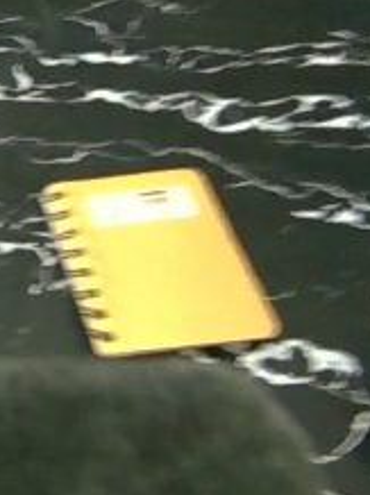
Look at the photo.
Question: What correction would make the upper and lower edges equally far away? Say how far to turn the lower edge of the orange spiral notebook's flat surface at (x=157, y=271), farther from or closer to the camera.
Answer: Turn it 34 deg farther from the camera.

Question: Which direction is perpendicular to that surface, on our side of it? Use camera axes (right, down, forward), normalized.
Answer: [0.12, -0.58, -0.81]

